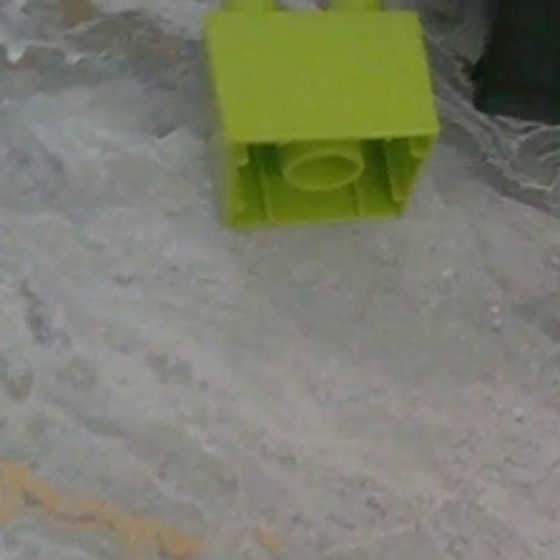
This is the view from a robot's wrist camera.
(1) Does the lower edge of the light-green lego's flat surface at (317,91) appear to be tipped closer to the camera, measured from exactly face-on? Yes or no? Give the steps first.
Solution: Normal (right, down, forward): (0.05, -0.32, -0.95)
Result: yes
